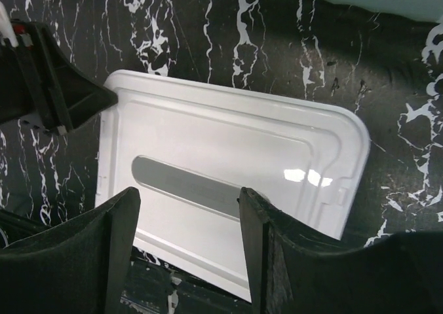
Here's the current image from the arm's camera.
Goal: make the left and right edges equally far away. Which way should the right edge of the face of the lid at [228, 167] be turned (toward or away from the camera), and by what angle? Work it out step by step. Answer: Normal (right, down, forward): [-0.41, 0.17, -0.90]
Result: turn it away from the camera by 23 degrees
